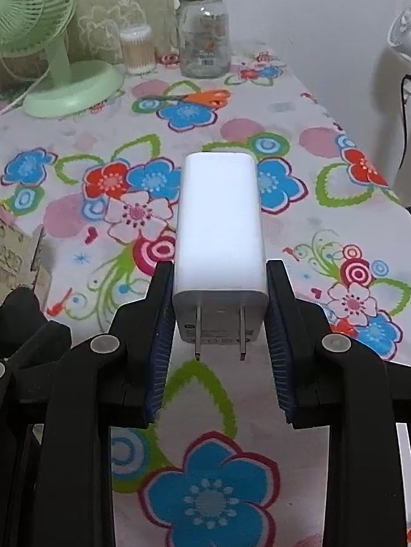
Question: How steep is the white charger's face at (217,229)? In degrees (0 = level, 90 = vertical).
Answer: 8 deg

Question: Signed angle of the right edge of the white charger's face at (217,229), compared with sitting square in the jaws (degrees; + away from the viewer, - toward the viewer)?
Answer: -3

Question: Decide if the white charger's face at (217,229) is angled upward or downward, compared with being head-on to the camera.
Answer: up

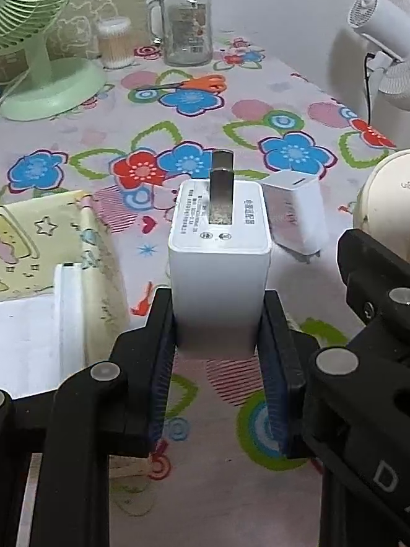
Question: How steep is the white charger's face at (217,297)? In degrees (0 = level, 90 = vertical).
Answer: 80 deg

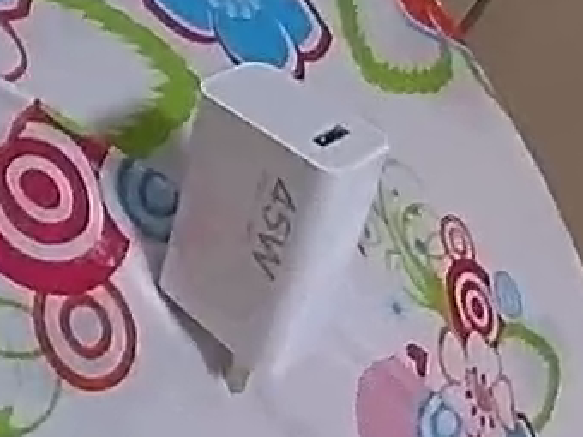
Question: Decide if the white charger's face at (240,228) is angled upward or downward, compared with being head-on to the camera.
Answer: down

